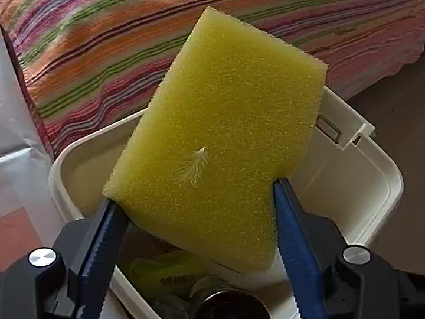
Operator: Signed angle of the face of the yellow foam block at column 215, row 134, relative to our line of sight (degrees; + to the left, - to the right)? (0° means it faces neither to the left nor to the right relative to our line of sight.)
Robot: -16
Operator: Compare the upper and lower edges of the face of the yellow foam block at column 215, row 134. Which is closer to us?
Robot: lower
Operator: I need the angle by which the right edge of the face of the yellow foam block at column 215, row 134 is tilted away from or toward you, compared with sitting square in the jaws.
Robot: 12 degrees away
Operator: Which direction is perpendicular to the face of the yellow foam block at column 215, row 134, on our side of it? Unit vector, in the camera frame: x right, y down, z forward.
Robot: [0.25, -0.31, -0.92]
